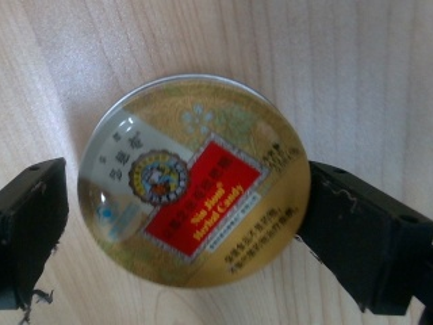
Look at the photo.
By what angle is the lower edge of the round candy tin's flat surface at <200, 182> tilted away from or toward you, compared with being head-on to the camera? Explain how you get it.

Normal (right, down, forward): (0.16, 0.28, -0.95)
Result: away from me by 20°

